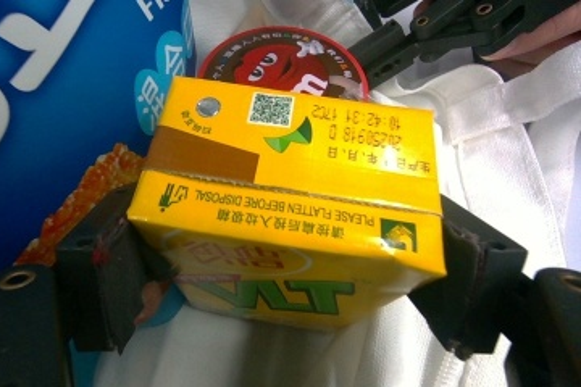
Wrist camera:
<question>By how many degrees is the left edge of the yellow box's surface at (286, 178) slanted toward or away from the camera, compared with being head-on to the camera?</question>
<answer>7 deg toward the camera</answer>
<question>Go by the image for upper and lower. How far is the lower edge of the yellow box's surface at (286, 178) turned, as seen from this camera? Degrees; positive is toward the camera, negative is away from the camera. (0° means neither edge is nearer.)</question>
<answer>25</answer>
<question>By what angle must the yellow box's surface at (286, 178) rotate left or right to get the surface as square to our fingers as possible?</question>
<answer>turn it 1 deg right</answer>
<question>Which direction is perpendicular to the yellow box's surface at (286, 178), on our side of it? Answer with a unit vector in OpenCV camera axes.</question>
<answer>(0.11, -0.39, -0.91)</answer>
